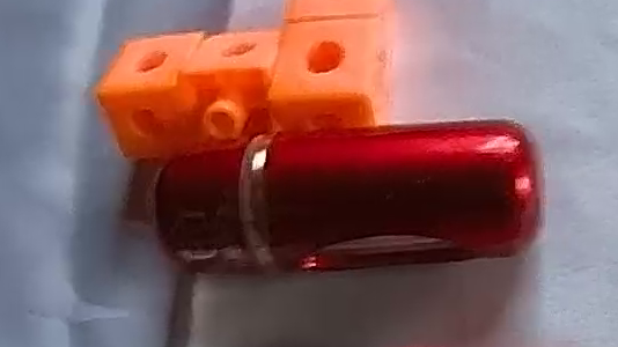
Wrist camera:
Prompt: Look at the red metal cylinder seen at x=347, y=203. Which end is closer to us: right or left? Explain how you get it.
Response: Ends: left x=156, y=220; right x=540, y=187
Axis, right to left (right, down, forward): [-0.97, 0.09, 0.23]
Result: The right end.

